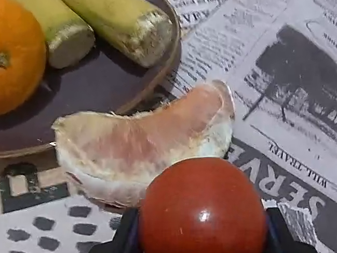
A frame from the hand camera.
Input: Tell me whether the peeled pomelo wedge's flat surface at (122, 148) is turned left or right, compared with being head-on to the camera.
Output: right
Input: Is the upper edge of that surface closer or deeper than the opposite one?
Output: deeper
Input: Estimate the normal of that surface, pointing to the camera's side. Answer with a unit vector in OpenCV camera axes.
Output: x=0.37, y=-0.53, z=-0.77
